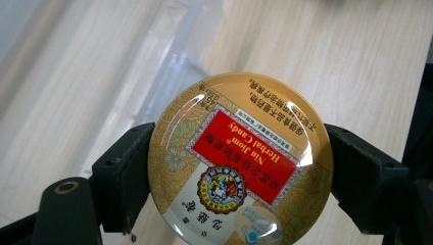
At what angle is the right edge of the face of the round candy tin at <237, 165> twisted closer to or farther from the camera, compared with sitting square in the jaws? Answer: 1 degree closer
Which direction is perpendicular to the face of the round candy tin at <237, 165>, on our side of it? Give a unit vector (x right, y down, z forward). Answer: [-0.01, -0.05, -1.00]
